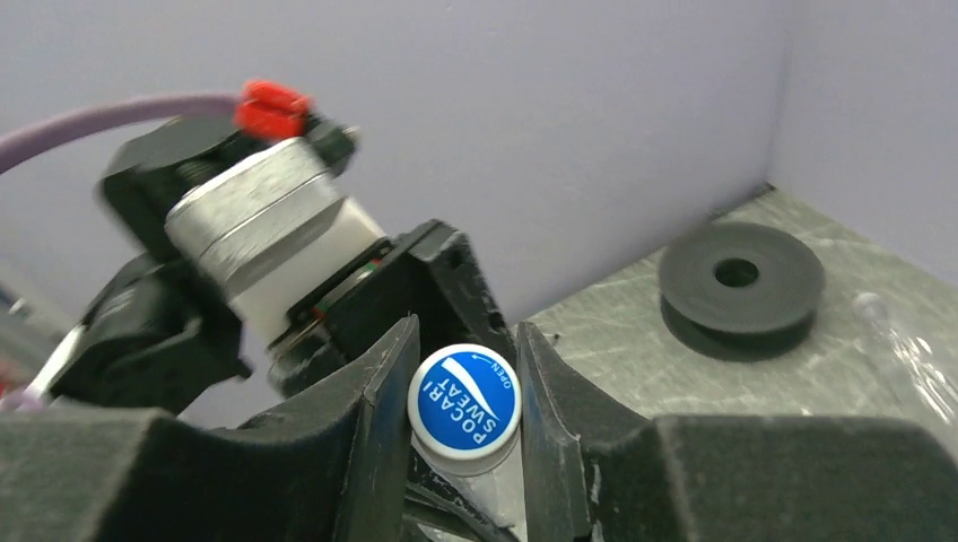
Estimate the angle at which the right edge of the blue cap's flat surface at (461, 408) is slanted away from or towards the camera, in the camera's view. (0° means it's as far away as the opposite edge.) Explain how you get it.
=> Normal (right, down, forward): [0.04, -0.37, -0.93]
Result: 0 degrees
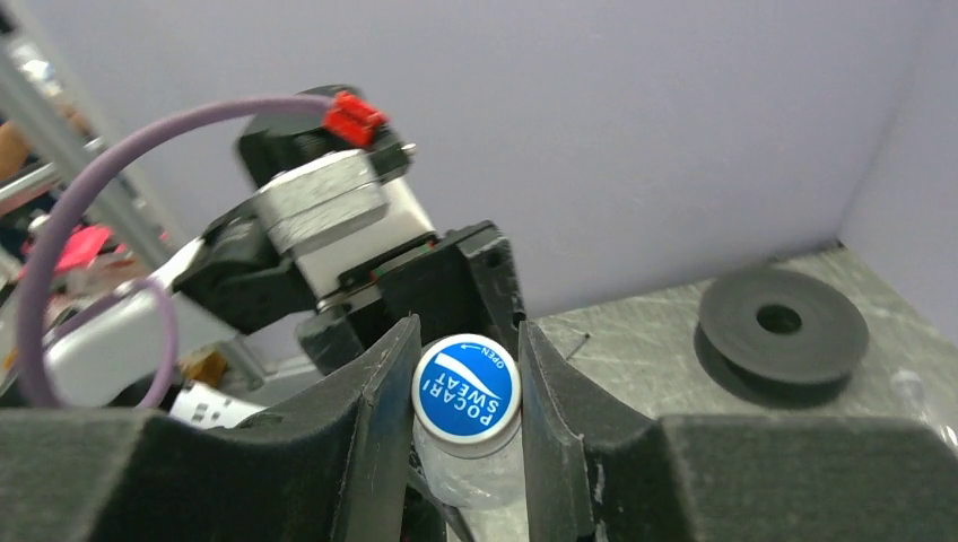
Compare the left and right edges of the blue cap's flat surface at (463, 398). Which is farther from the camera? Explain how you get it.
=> Normal (right, down, forward): [-0.13, -0.37, -0.92]
Result: the left edge
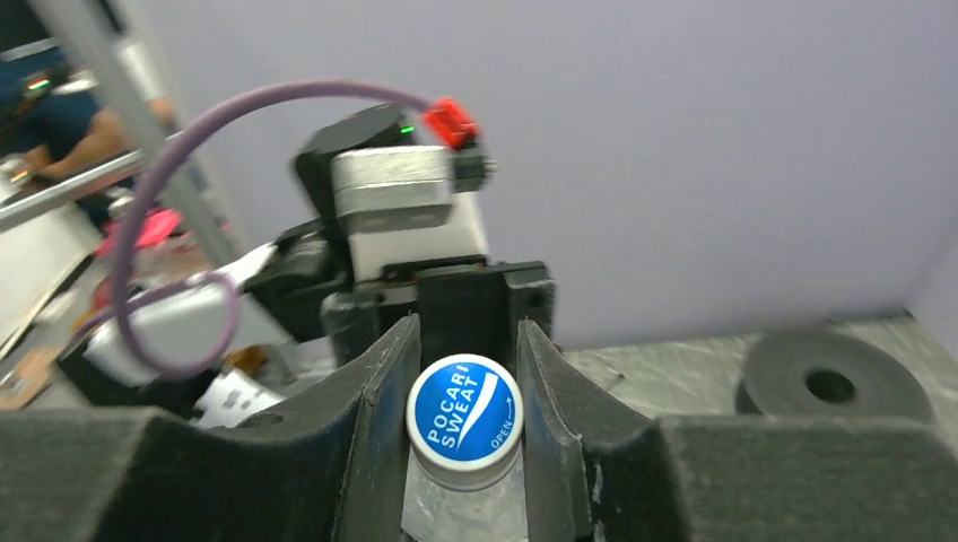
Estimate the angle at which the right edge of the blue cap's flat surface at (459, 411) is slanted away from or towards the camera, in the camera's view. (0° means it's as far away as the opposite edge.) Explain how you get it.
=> Normal (right, down, forward): [-0.02, -0.49, -0.87]
Result: 3 degrees towards the camera
